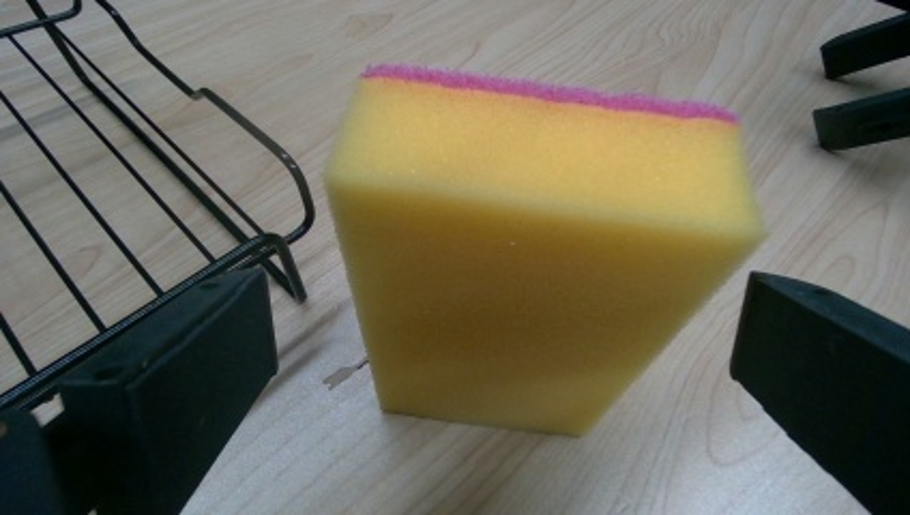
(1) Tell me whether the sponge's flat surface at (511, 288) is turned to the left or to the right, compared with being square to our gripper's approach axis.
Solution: To the left.
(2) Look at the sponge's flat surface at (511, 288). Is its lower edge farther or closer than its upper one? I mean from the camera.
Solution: Farther.
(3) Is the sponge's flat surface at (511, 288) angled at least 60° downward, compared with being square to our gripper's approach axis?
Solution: No.
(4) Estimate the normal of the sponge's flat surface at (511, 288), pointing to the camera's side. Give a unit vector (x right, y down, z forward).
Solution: [-0.12, 0.79, -0.60]
